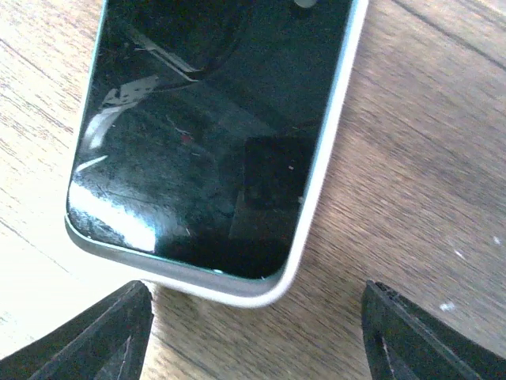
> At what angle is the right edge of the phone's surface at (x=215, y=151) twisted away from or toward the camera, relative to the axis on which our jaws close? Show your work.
Normal (right, down, forward): x=-0.06, y=-0.05, z=-1.00
Line between the fingertips: x=1.00, y=0.00, z=-0.01
Result: toward by 3°
